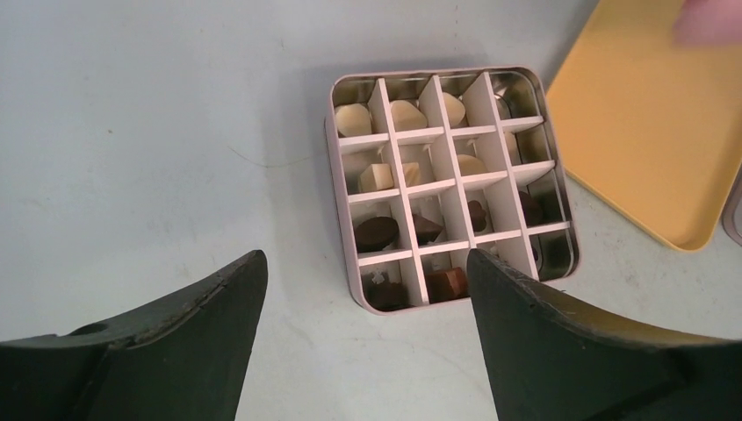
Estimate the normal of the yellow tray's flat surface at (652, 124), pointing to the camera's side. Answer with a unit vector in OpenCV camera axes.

[0.17, -0.16, -0.97]

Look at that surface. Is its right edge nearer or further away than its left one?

Further away

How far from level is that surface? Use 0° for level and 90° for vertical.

0 degrees

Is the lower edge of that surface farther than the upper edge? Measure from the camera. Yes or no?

No

